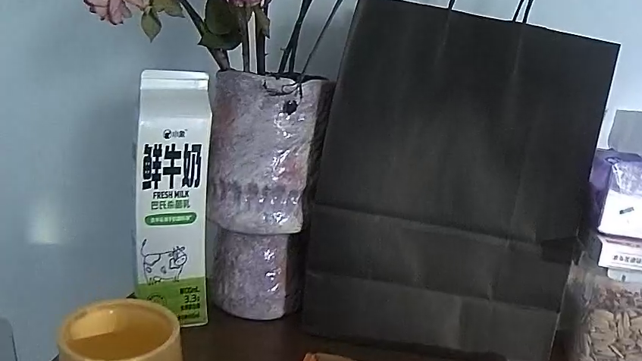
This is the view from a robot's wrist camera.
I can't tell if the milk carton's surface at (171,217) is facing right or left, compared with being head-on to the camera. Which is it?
right

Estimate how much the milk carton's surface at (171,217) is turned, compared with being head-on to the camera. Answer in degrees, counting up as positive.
-14

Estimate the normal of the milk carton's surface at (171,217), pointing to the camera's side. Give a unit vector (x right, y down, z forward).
[0.39, 0.20, -0.90]

